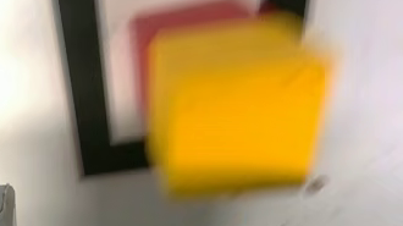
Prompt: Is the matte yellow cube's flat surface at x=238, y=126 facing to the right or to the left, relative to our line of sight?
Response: right

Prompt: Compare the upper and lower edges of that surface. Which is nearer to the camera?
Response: upper

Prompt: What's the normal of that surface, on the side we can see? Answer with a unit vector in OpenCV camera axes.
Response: [0.24, 0.39, -0.89]

